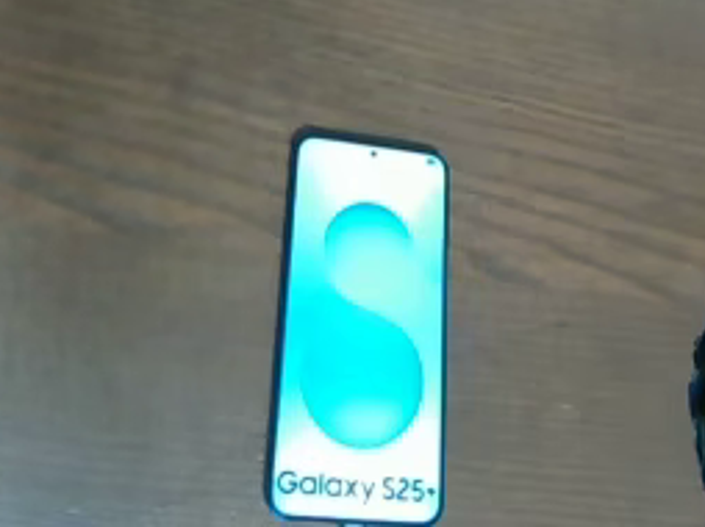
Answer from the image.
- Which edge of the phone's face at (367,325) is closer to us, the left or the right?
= Left
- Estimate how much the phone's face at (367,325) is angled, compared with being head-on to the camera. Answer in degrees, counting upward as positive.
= 3
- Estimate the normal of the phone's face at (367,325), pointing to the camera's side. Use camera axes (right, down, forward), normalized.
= x=0.33, y=-0.11, z=-0.94
